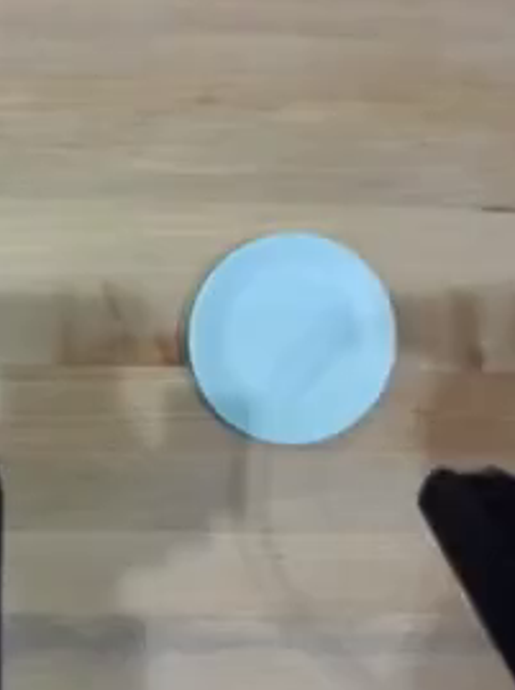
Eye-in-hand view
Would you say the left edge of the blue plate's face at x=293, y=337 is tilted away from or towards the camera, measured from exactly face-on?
Towards the camera.
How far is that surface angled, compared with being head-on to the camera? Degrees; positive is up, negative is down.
3
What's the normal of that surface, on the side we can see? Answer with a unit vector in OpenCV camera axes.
[0.30, -0.05, -0.95]
